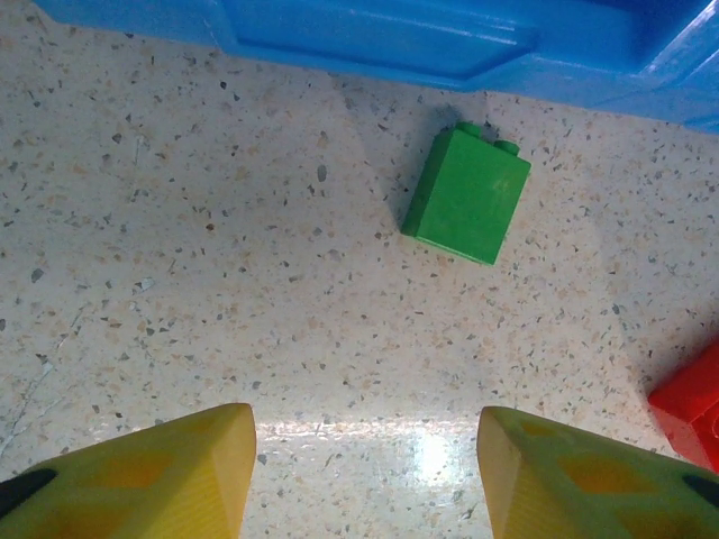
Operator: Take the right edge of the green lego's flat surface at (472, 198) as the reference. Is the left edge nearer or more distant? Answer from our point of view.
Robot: Nearer.
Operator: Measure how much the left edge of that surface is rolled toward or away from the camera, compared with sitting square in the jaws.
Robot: 14 degrees toward the camera.
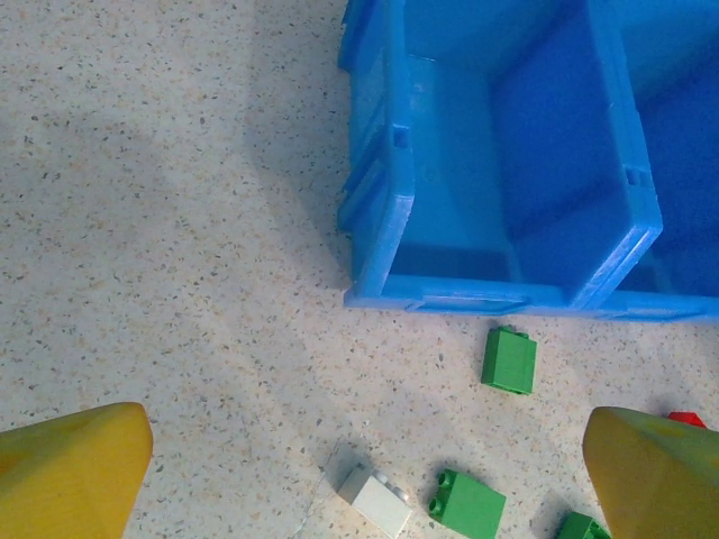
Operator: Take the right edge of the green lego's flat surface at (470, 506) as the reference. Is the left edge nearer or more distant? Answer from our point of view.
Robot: Nearer.
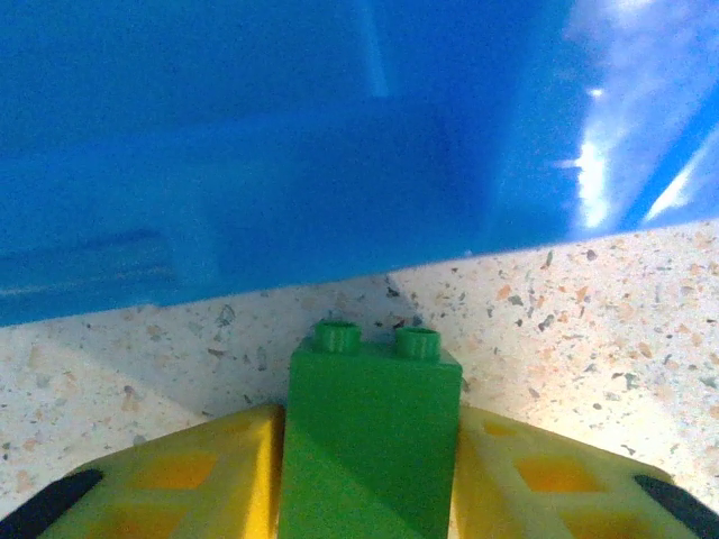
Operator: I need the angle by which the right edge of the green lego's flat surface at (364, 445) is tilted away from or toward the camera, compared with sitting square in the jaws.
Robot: 0 degrees.
